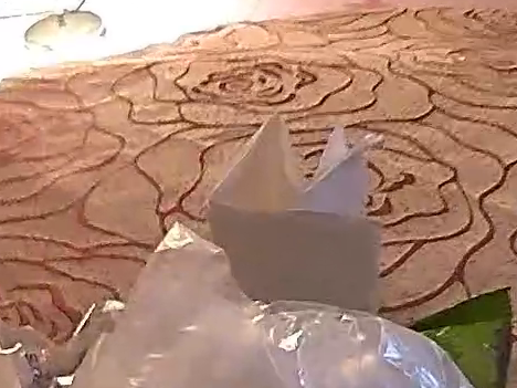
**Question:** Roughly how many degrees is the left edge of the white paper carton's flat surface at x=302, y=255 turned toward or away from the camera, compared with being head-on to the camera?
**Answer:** away from the camera by 14 degrees

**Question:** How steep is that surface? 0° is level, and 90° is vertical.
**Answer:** 85 degrees

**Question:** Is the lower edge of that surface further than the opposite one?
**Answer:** yes

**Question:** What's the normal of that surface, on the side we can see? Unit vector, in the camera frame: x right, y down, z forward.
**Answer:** (-0.25, 0.51, -0.82)

